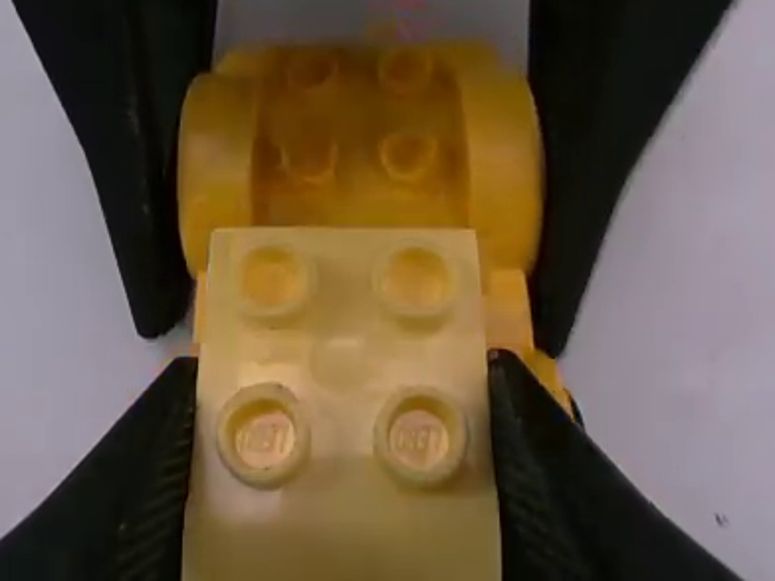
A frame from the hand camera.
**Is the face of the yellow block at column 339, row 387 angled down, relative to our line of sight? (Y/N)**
N

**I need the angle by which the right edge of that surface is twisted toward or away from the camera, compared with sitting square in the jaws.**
Toward by 1°.

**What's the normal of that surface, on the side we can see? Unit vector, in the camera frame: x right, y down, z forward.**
(0.04, -0.33, -0.94)

